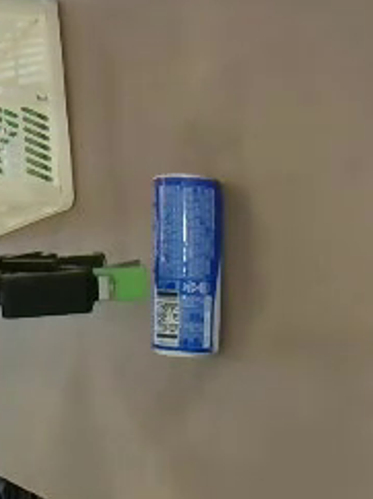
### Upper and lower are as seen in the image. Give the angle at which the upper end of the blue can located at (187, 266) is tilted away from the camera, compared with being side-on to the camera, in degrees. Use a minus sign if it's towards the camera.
3

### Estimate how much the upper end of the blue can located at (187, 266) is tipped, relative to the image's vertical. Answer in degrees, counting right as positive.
3

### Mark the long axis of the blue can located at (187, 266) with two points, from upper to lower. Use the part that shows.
(190, 176) and (180, 356)

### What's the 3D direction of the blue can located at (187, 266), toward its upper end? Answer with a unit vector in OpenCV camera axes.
[0.07, -0.99, 0.07]

